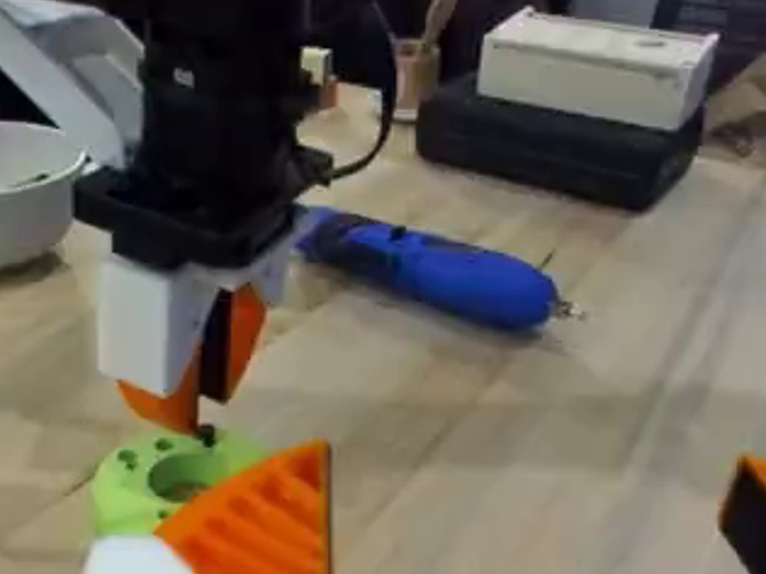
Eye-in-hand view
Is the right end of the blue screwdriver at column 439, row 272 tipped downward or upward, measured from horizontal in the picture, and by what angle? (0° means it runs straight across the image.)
17° downward
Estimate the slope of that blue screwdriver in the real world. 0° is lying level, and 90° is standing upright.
2°
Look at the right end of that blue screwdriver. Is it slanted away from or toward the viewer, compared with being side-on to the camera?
Toward the viewer
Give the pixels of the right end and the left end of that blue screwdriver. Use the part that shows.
column 580, row 314 and column 301, row 231
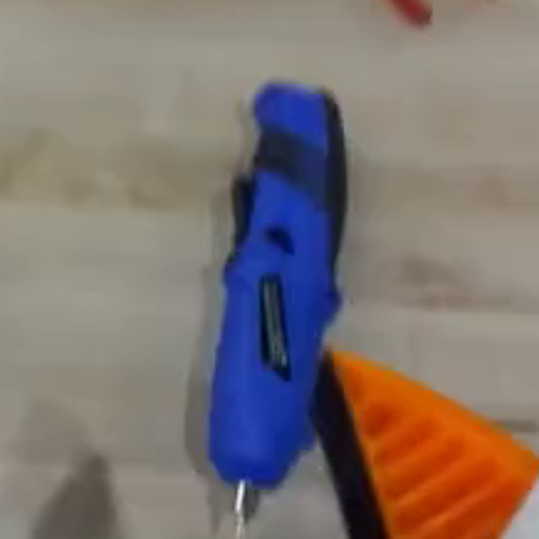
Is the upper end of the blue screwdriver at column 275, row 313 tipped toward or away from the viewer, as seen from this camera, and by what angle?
23° away from the viewer
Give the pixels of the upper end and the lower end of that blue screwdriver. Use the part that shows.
column 314, row 86 and column 237, row 535
